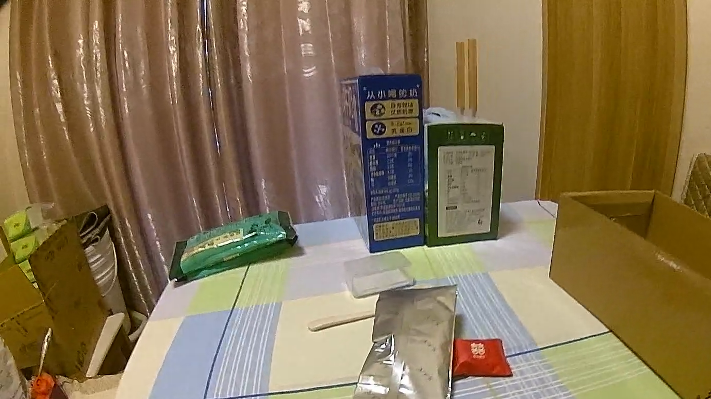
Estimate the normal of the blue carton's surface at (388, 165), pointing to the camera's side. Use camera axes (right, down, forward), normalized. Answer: x=0.15, y=0.28, z=-0.95
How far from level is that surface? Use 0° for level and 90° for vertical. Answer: 90 degrees
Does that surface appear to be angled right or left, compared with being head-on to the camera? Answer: Right
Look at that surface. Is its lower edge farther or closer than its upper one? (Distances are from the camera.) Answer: Farther
